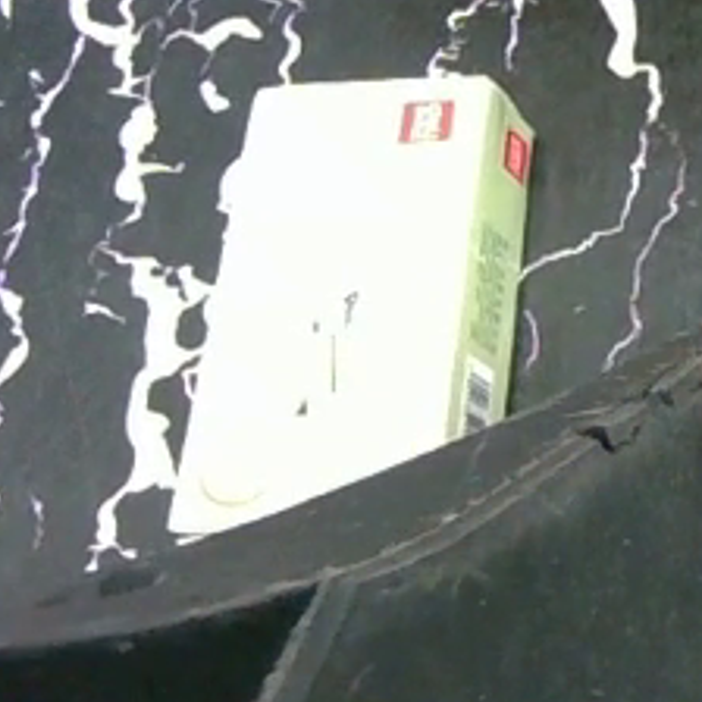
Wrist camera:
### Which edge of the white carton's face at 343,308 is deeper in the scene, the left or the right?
Left

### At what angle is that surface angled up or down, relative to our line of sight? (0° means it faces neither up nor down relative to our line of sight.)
Up by 22°

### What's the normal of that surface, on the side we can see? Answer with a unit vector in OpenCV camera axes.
x=-0.38, y=-0.32, z=-0.87

